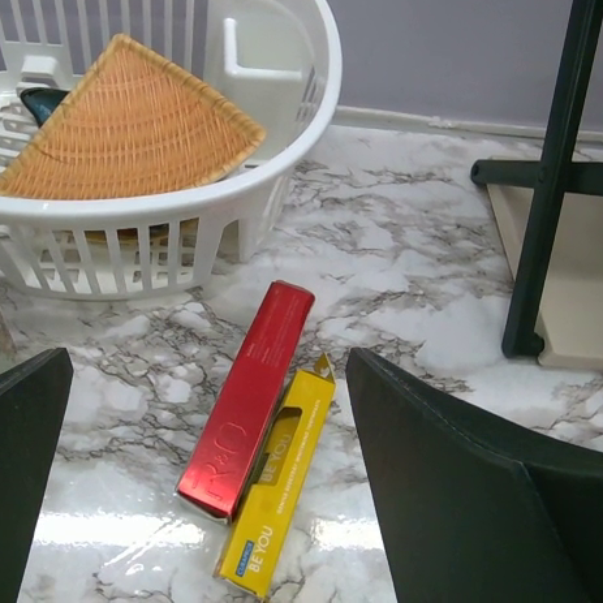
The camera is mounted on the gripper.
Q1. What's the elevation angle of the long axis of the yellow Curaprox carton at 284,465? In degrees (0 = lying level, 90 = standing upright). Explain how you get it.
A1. Ends: upper 324,355; lower 238,587
Axis, lower to upper (right, down, forward): [0.33, -0.79, 0.52]
Up: [0.20, -0.50, -0.84]
Result: 1°

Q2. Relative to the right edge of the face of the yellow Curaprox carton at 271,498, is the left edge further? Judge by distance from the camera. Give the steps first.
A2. Normal (right, down, forward): [0.19, -0.48, -0.86]
Result: No

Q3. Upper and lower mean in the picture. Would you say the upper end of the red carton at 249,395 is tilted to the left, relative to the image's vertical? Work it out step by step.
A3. Ends: upper 292,284; lower 203,512
Result: No

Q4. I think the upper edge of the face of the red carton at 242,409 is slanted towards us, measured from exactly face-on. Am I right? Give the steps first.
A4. Normal (right, down, forward): [0.19, -0.48, -0.85]
Result: No

